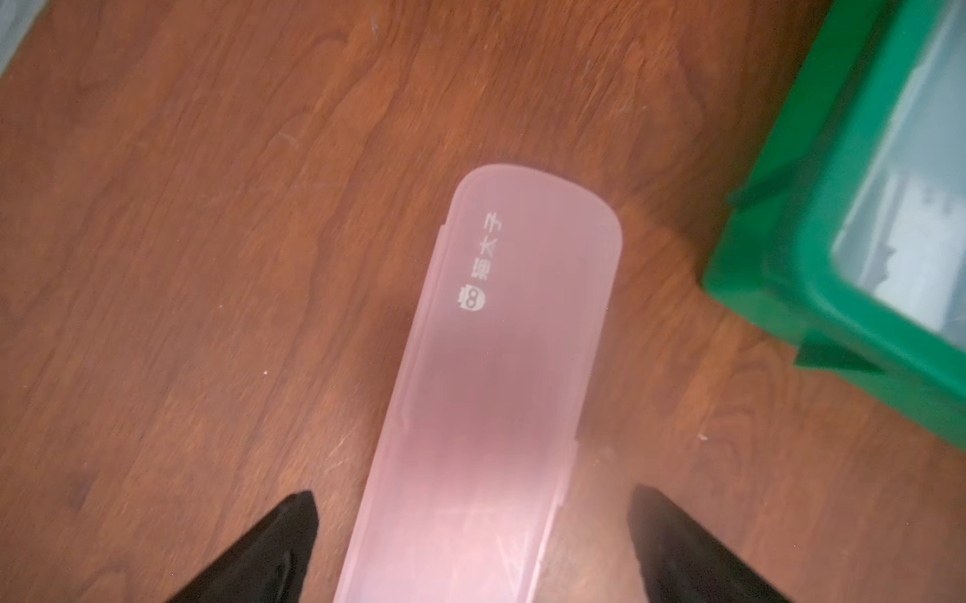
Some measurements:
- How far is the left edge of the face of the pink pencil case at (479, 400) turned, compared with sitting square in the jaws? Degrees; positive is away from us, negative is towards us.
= -6
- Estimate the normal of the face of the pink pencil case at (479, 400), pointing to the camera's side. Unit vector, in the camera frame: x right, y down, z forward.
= (0.12, -0.04, -0.99)
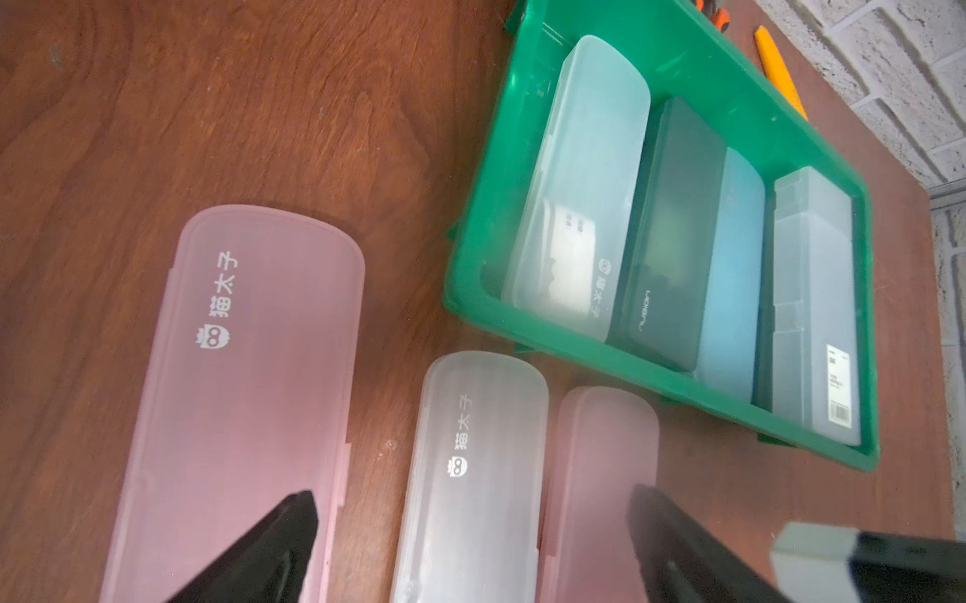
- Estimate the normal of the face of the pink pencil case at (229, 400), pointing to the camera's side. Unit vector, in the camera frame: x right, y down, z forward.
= (0.48, -0.12, -0.87)
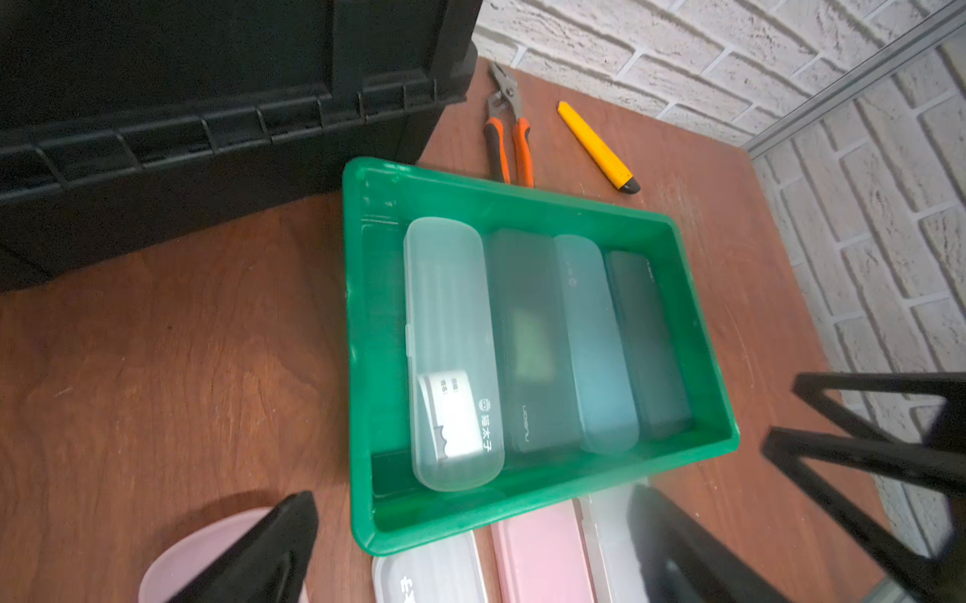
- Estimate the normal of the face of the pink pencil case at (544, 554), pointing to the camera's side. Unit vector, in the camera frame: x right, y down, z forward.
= (0.41, -0.30, -0.86)
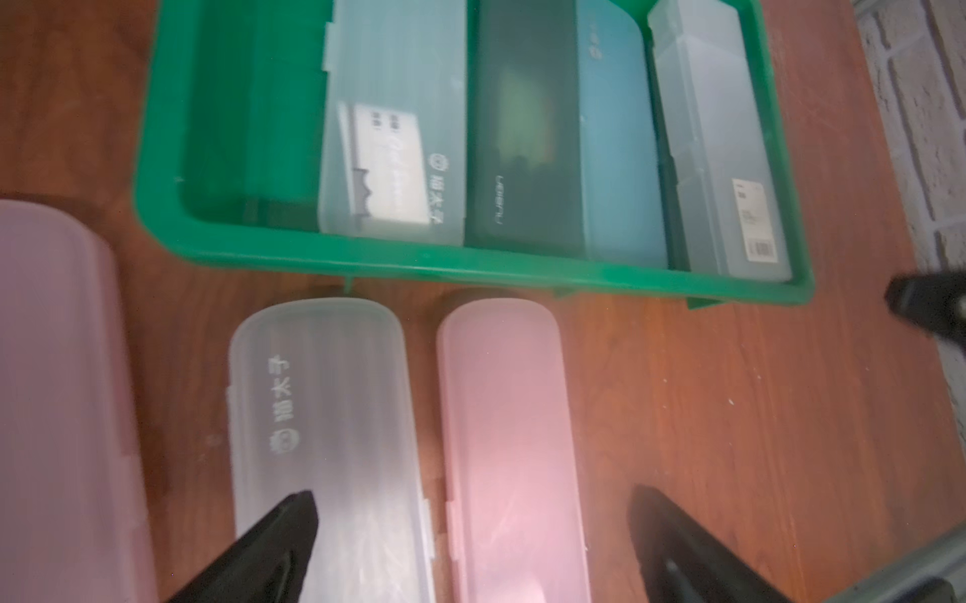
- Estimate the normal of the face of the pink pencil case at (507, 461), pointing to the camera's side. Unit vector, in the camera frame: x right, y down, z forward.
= (0.35, -0.20, -0.91)
